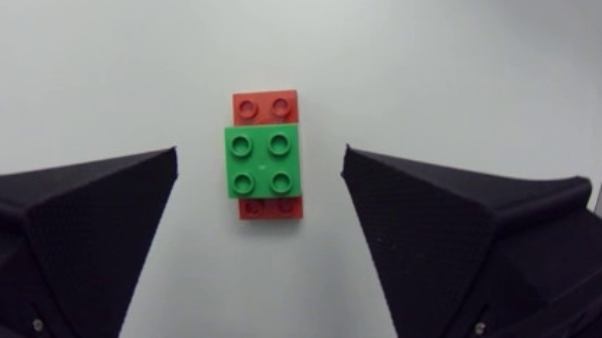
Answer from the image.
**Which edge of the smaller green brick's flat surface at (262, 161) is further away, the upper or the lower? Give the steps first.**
Normal (right, down, forward): x=-0.10, y=0.18, z=-0.98
Result: the lower edge

